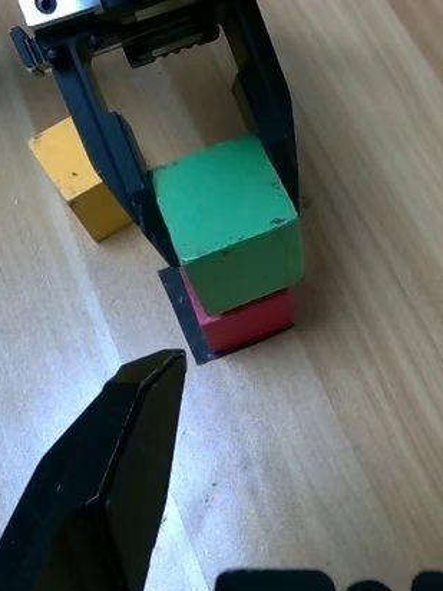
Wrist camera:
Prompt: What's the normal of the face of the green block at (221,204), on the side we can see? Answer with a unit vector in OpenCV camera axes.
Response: [-0.18, -0.52, -0.84]

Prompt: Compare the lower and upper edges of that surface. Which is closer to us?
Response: The lower edge

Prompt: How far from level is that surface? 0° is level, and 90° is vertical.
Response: 8°

